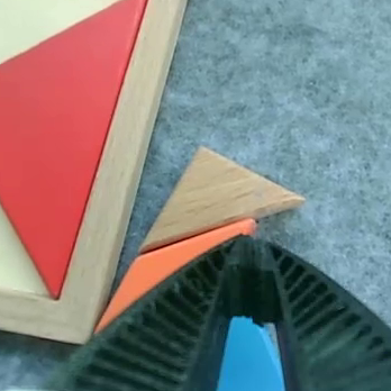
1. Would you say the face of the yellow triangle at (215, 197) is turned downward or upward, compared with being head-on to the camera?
Up.
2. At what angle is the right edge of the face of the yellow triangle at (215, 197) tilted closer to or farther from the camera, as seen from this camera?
Closer by 7 deg.
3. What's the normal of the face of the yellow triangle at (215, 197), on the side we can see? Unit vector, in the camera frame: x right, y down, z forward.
[-0.15, -0.20, -0.97]
